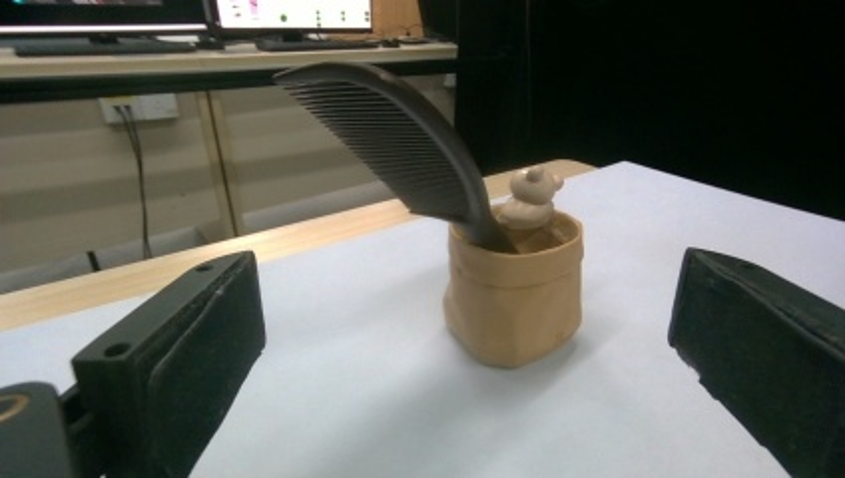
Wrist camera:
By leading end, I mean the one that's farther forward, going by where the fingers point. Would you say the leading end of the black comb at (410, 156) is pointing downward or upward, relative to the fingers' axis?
Downward.
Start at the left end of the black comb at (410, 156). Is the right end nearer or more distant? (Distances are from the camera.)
More distant.
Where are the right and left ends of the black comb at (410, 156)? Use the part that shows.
(512, 254) and (298, 48)
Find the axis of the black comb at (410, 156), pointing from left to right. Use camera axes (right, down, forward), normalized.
(0.55, 0.42, 0.72)
